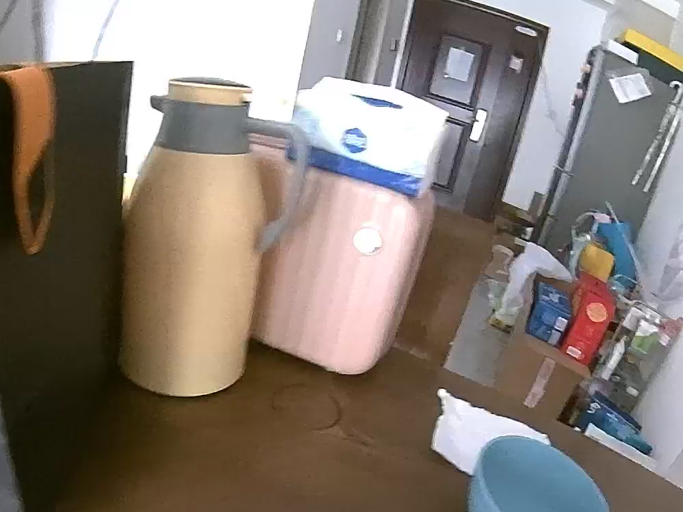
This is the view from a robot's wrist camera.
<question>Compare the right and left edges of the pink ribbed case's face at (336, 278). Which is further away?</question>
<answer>left</answer>
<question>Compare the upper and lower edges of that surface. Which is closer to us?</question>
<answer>upper</answer>
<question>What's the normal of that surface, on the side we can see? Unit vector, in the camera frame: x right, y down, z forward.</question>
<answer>[-0.28, 0.27, -0.92]</answer>
